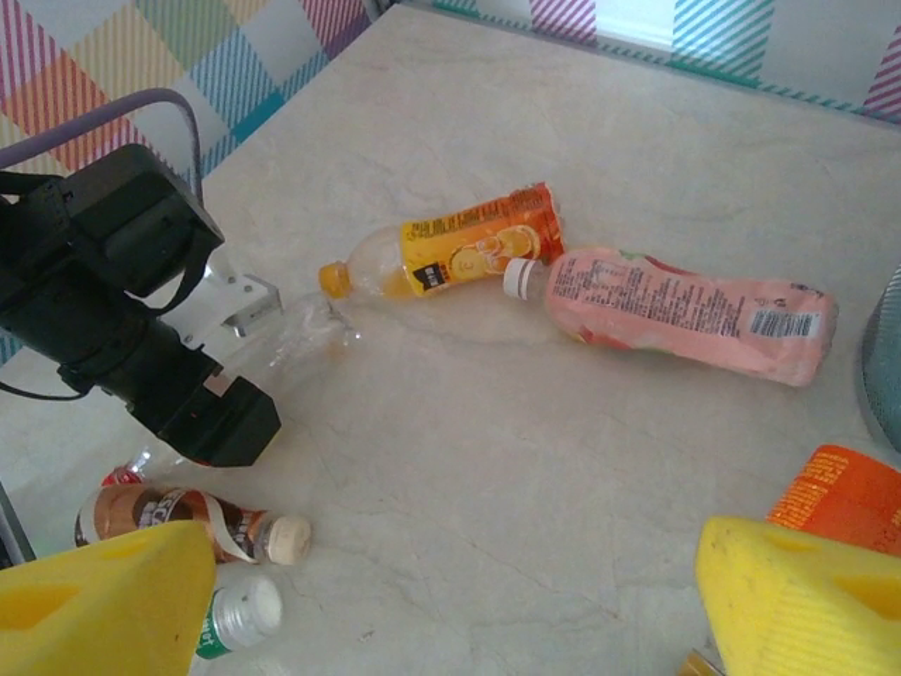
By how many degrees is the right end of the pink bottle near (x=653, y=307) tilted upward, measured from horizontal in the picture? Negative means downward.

-12

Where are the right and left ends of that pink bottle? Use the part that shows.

(x=829, y=345) and (x=504, y=275)

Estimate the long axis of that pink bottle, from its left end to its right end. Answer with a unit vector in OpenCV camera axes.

(0.88, 0.25, -0.41)

